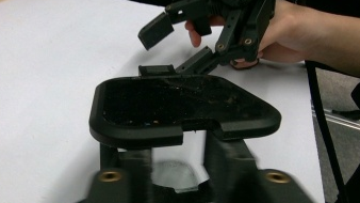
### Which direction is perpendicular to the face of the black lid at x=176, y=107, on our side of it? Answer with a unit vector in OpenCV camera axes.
(0.06, -0.88, -0.47)

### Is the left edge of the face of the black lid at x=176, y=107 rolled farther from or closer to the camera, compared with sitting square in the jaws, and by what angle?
1 degree closer to the camera

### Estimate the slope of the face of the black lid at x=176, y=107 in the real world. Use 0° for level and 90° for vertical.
16 degrees

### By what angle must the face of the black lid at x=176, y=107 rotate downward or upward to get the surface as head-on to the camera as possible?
turn it 61 degrees downward

